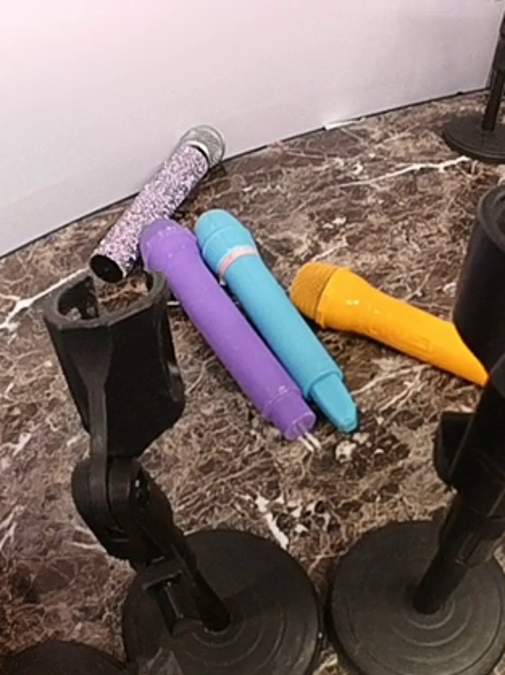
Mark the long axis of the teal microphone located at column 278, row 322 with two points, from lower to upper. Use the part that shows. column 354, row 429 and column 203, row 214
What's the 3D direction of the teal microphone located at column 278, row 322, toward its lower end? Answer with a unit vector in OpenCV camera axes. x=0.45, y=0.68, z=-0.57
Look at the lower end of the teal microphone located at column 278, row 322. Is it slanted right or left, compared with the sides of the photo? Right
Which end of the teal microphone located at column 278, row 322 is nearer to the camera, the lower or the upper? Lower
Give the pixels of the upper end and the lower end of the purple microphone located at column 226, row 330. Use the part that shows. column 152, row 222 and column 303, row 435
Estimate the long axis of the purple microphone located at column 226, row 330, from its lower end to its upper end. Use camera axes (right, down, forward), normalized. x=-0.50, y=-0.66, z=0.56
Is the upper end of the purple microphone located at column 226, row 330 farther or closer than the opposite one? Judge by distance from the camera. Farther
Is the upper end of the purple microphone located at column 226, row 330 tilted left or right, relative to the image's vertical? Left
